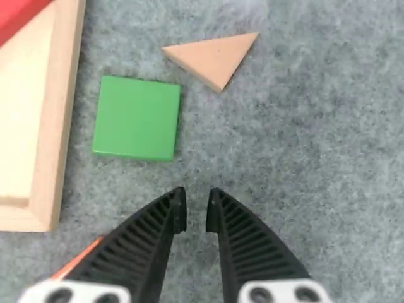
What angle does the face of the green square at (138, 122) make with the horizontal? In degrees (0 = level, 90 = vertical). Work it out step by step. Normal (right, down, forward): (0.10, -0.10, -0.99)
Up: (0.11, -0.08, -0.99)
Result: 1°.
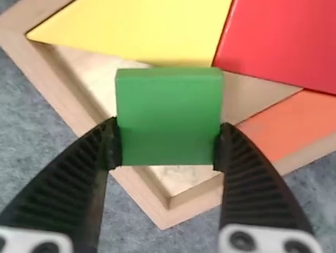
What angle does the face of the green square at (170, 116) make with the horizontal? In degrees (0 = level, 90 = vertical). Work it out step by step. Normal (right, down, forward): (0.00, 0.50, -0.86)
Up: (-0.01, 0.54, -0.84)
Result: 3°.
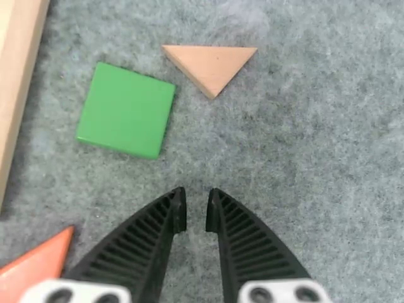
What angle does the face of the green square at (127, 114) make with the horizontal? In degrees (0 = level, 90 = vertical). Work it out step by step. Normal (right, down, forward): (0.24, -0.08, -0.97)
Up: (0.23, -0.06, -0.97)
Result: 1°.
